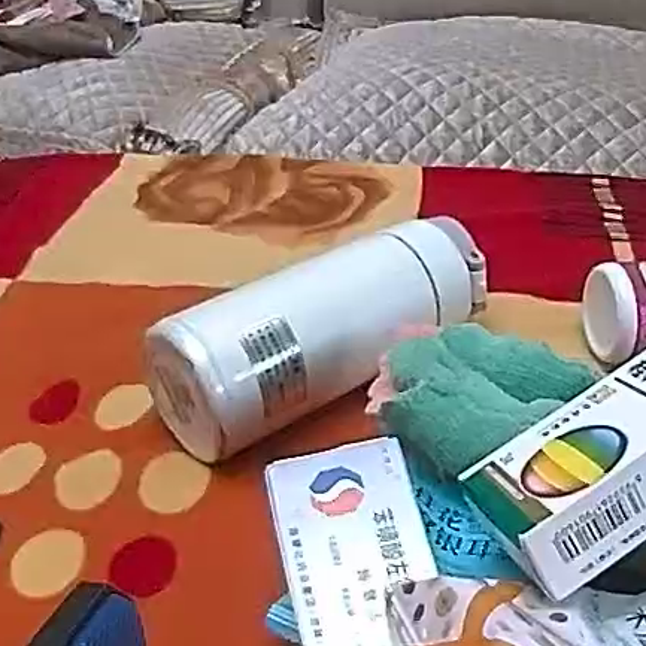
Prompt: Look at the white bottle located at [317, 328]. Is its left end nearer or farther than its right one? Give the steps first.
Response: Ends: left [162, 418]; right [474, 240]
Axis, right to left (right, down, forward): x=-0.74, y=0.41, z=-0.54
Result: nearer

